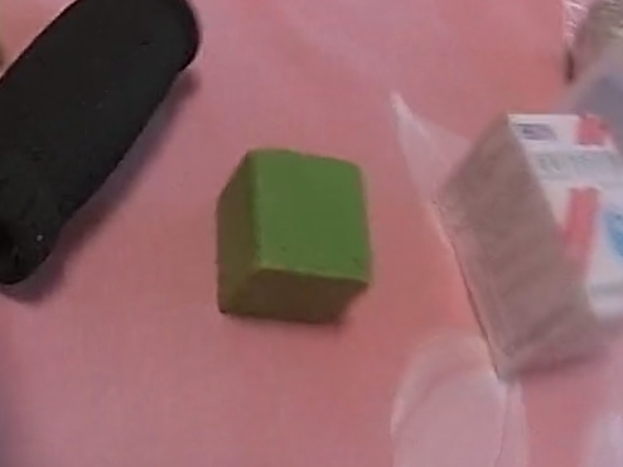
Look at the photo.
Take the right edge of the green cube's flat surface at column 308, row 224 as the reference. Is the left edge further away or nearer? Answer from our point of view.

nearer

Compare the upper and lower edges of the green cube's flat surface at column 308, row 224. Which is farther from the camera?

the upper edge

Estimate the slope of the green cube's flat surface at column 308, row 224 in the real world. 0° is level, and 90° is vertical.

8 degrees

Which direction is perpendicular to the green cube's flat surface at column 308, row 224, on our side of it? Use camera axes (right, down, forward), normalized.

[0.42, -0.37, -0.83]

